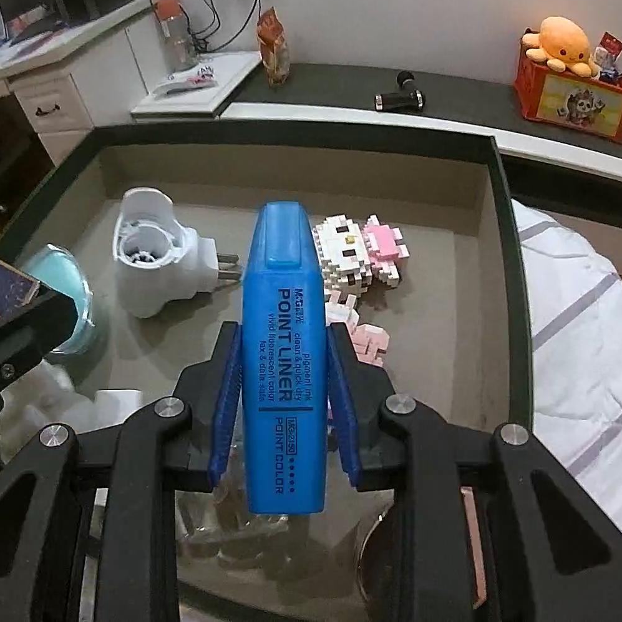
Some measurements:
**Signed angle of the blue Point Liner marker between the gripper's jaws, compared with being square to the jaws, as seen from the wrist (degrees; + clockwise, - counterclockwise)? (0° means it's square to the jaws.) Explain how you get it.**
Ends: upper x=285, y=201; lower x=286, y=514
Axis, lower to upper (right, down, forward): [-0.03, -0.97, 0.25]
Fingers: [-0.08, -0.43, 0.90]
Result: 0

